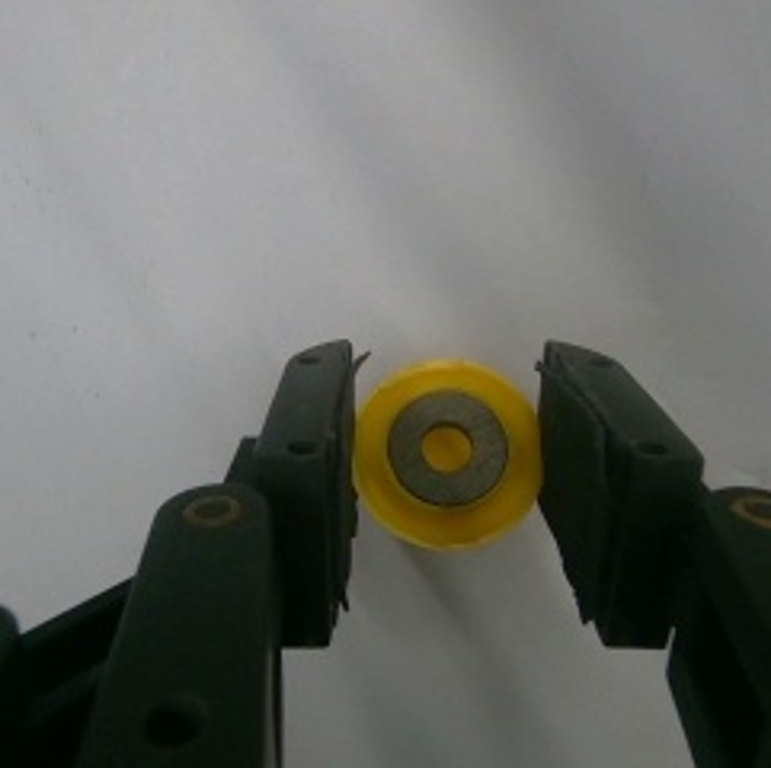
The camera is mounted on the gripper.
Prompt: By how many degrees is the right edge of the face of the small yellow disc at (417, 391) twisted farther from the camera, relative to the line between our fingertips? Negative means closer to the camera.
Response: -1

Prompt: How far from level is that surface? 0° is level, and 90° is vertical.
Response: 10°.

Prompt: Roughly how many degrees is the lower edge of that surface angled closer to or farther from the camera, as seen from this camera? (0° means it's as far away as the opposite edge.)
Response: 5° farther.

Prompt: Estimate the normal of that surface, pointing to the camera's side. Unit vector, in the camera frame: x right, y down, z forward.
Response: (-0.03, 0.07, -1.00)

